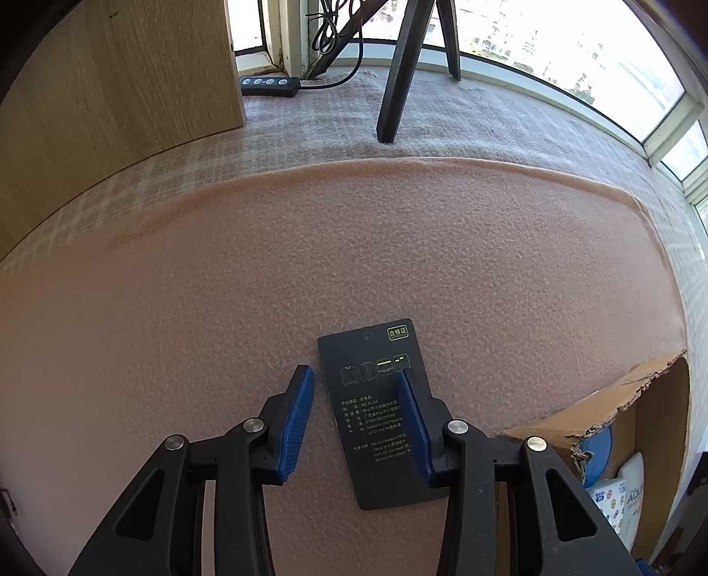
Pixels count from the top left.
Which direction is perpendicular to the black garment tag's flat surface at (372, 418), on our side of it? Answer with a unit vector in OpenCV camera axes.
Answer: [0.06, -0.35, -0.94]
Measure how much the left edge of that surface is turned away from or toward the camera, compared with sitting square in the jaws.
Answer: 3 degrees toward
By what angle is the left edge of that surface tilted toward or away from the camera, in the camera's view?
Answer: 7 degrees toward
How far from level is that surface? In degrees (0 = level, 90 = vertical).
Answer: 1 degree
